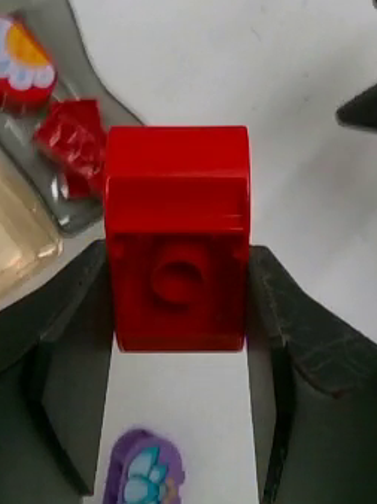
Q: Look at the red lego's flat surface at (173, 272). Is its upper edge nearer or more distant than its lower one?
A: Nearer
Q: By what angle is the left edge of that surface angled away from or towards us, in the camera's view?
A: Away by 2°
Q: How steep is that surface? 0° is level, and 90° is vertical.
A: 39°
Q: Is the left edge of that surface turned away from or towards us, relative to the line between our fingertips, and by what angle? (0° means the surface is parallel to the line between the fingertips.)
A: Towards by 2°
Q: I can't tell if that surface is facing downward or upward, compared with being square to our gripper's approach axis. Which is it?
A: Up
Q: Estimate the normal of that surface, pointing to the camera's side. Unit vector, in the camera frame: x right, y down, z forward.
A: x=0.00, y=0.47, z=-0.88
